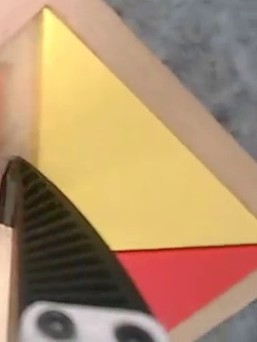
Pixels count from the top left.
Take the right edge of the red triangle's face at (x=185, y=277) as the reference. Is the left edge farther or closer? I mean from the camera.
Closer.
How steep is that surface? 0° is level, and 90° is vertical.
0°.
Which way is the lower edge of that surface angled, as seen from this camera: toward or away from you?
Away.
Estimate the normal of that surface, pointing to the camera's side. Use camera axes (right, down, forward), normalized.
x=0.34, y=0.48, z=-0.80
